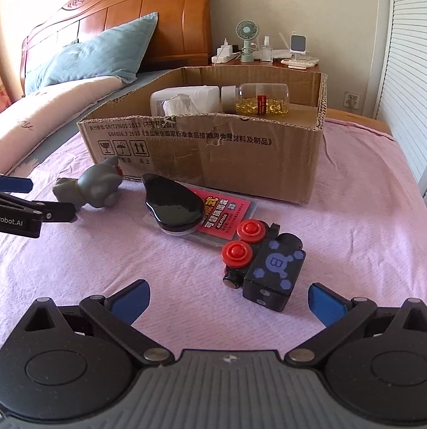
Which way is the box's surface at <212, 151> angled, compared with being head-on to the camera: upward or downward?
Down.
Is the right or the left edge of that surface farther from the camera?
Left.
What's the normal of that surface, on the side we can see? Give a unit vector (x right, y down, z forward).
(-0.36, 0.69, -0.63)
